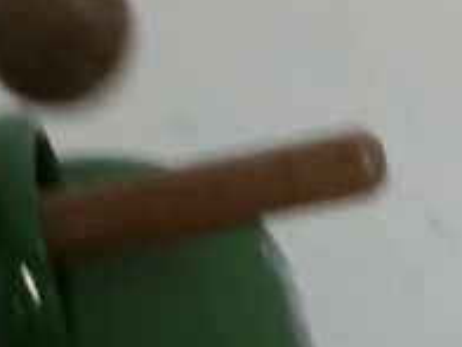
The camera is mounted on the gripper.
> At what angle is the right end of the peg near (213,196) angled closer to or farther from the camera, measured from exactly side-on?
closer to the camera by 1°
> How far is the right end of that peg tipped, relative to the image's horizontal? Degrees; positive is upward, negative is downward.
13
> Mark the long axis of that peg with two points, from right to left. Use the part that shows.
(386,158) and (44,234)
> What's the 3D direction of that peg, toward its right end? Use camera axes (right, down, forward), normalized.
[0.98, -0.21, 0.00]
